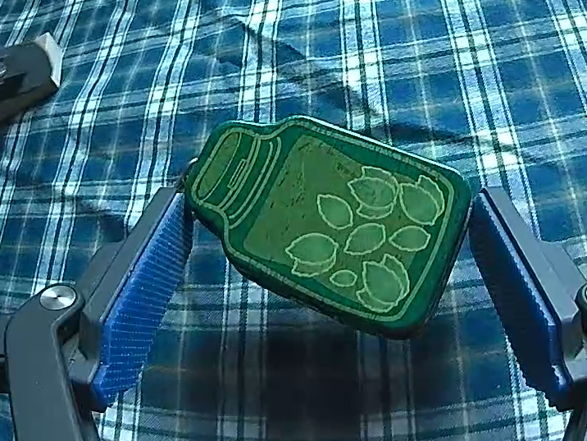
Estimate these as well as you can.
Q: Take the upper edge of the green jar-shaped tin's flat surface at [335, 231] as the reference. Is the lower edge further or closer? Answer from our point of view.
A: closer
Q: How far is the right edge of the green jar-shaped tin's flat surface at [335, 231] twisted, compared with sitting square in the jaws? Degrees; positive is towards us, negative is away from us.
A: 8
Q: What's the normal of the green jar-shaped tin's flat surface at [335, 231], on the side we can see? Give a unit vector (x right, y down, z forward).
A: [-0.20, -0.32, -0.93]
